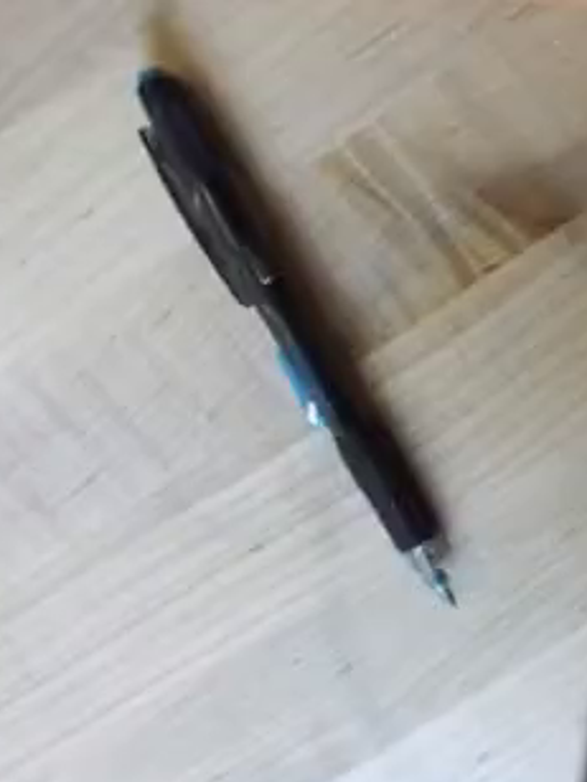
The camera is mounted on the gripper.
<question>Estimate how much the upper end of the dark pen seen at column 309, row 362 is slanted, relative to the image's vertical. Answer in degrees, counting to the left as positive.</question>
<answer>32</answer>
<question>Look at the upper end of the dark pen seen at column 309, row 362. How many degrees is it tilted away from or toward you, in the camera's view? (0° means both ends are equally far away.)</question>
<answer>away by 7 degrees</answer>
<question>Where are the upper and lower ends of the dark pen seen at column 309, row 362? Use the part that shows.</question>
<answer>column 131, row 76 and column 458, row 600</answer>
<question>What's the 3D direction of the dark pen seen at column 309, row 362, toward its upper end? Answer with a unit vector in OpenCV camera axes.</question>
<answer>[-0.48, -0.87, 0.10]</answer>
